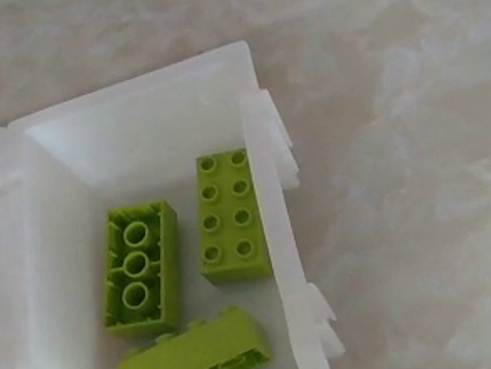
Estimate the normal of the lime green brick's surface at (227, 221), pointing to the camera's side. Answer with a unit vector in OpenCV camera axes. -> [-0.27, -0.41, -0.87]
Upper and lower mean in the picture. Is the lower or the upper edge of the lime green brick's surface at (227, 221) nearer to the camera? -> lower
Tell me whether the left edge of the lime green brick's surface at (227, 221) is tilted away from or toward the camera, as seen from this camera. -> away
